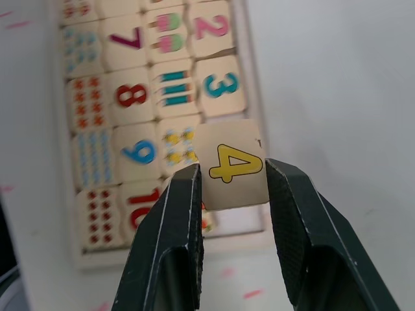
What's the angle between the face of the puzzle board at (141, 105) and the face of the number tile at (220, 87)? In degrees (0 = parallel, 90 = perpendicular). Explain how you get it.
Normal (right, down, forward): (-0.06, -0.05, -1.00)
Other normal: (-0.05, -0.04, -1.00)
Result: 1°.
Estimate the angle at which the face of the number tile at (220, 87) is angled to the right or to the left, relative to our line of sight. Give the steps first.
Normal (right, down, forward): (-0.05, -0.04, -1.00)
Result: 0°.
